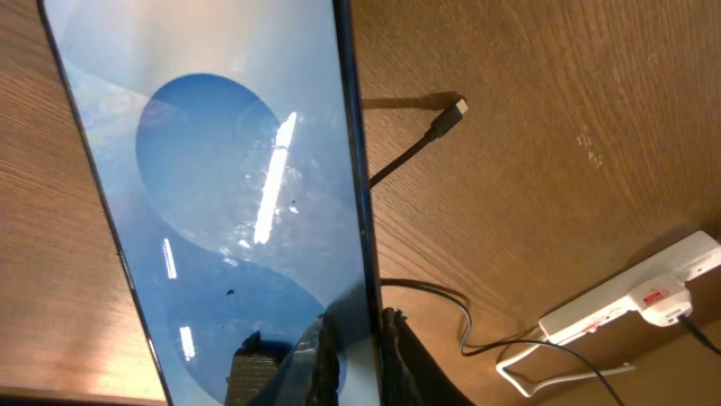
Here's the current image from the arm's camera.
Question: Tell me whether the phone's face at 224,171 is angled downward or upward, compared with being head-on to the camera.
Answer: down

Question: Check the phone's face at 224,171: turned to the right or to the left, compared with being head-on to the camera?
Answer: left

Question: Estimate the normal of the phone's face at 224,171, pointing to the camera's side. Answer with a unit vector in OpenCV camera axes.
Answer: [-0.16, 0.36, -0.92]

